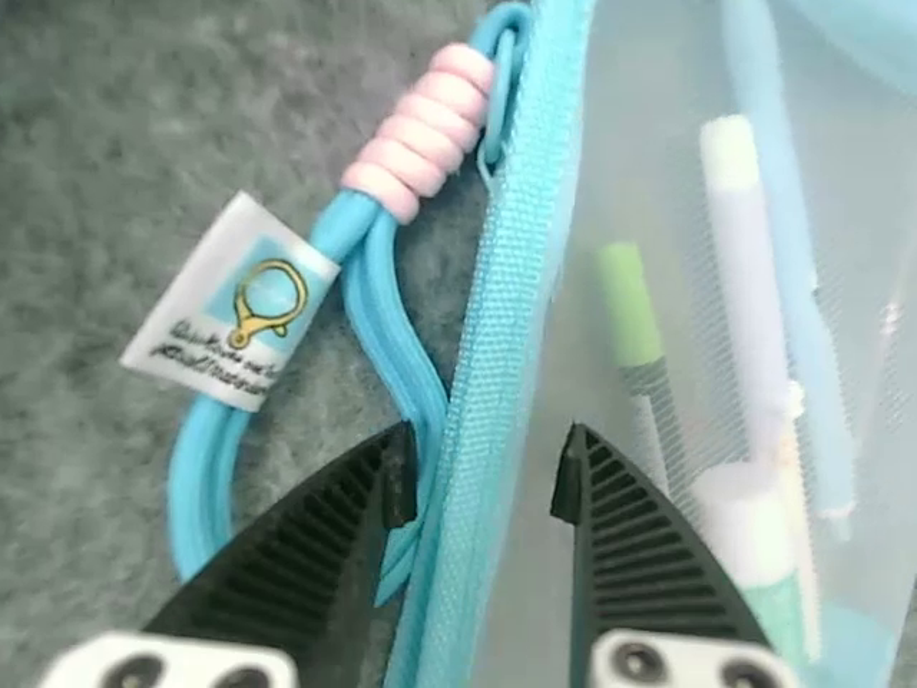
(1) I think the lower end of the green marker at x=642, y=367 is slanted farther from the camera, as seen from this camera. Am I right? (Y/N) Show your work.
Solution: Ends: lower x=673, y=495; upper x=613, y=243
Axis, upper to lower (right, down, forward): [0.27, 0.95, 0.16]
Result: Y
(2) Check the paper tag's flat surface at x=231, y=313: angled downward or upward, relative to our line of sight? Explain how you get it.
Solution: Normal (right, down, forward): [0.44, 0.24, -0.86]
Result: Downward.
